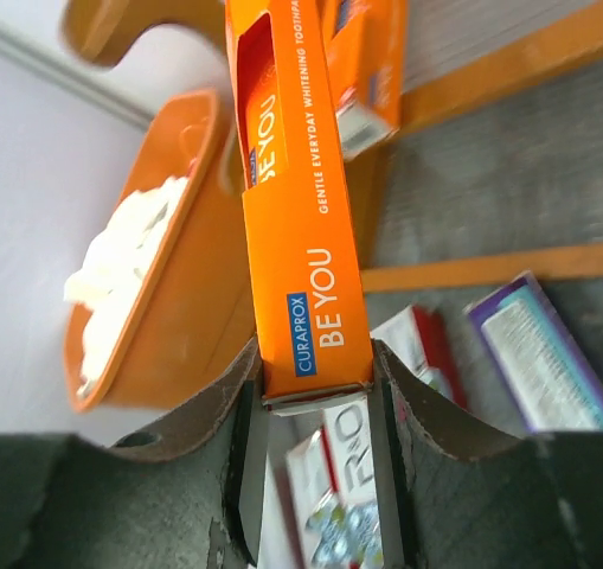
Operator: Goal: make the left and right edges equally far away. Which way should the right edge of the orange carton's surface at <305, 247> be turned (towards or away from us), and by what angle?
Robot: Turn it 3 degrees away from us
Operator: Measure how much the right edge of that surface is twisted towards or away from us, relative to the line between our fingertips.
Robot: 0 degrees
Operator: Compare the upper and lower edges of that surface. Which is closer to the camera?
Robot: The lower edge
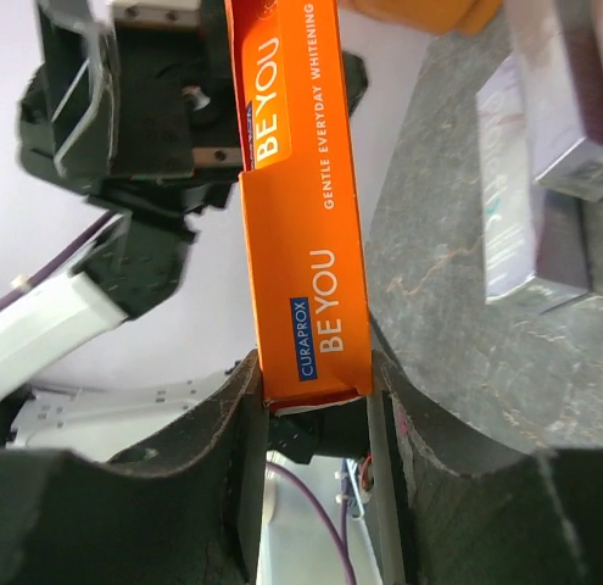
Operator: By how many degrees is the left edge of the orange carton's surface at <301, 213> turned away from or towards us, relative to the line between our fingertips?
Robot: 6 degrees towards us
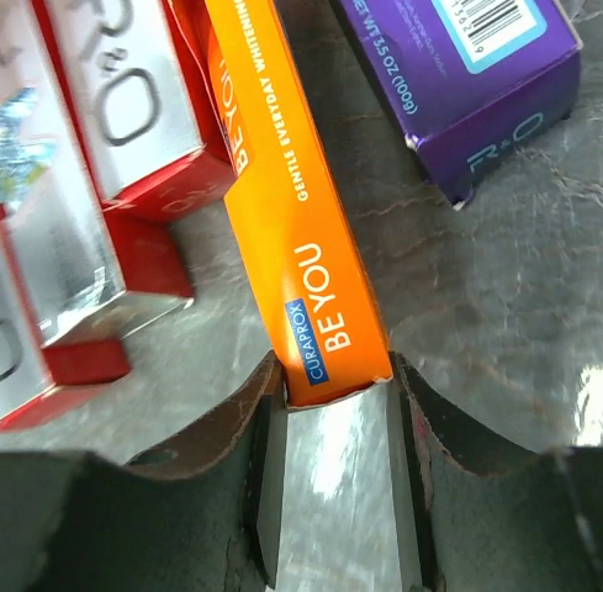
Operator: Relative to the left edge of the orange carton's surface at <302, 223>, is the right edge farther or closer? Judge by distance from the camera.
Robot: Closer
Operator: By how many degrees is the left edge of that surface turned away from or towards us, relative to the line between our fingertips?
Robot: 7 degrees away from us
